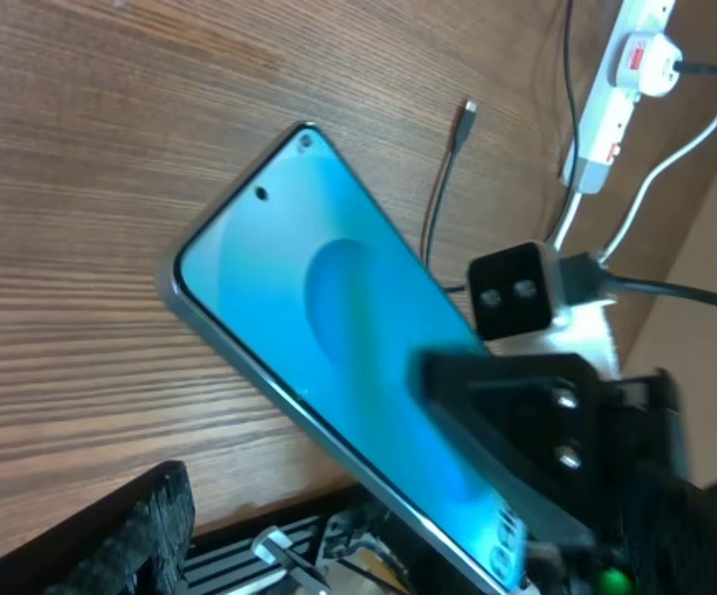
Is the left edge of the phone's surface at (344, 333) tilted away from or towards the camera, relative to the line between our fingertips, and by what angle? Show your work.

Normal (right, down, forward): (0.69, -0.17, -0.71)
Line between the fingertips: (1.00, 0.01, -0.10)
Result: 49 degrees towards the camera

